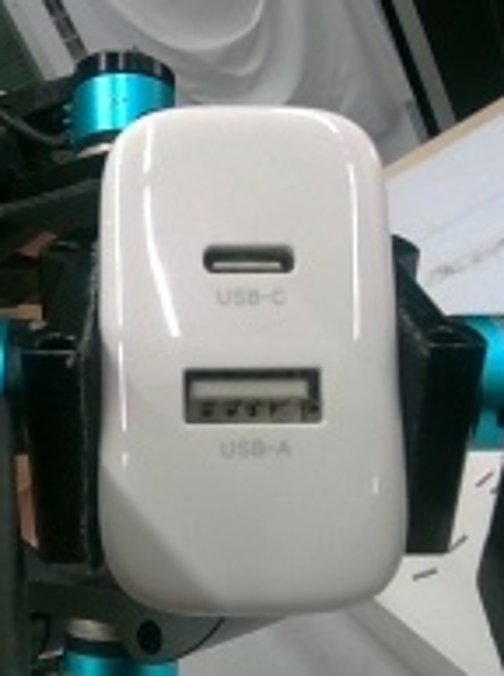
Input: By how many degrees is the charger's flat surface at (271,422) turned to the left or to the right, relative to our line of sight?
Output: 13 degrees right
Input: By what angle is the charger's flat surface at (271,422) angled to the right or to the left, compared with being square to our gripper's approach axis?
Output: 5 degrees right
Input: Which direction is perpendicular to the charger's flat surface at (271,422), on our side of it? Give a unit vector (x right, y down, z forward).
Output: [0.21, -0.16, -0.97]
